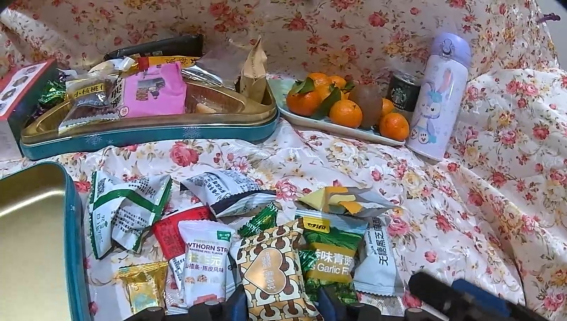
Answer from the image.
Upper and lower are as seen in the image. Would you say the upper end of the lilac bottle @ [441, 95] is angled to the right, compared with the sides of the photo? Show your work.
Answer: Ends: upper [454, 34]; lower [423, 156]
Result: yep
